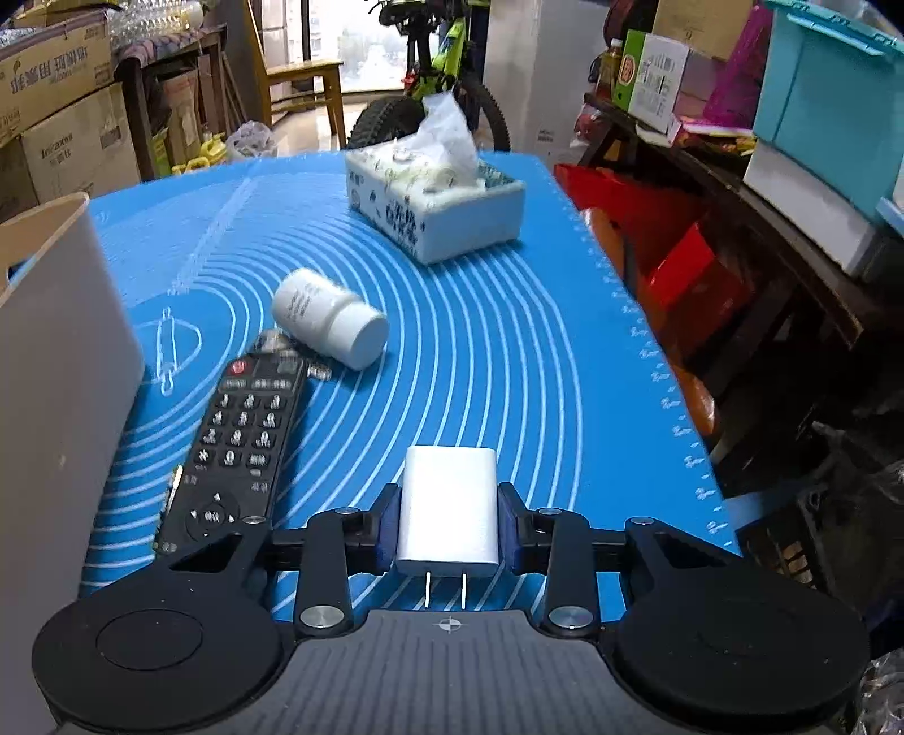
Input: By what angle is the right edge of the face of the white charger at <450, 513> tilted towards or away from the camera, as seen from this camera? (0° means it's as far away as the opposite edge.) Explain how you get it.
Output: Normal (right, down, forward): [0.02, -0.71, -0.71]
Result: 1° away.
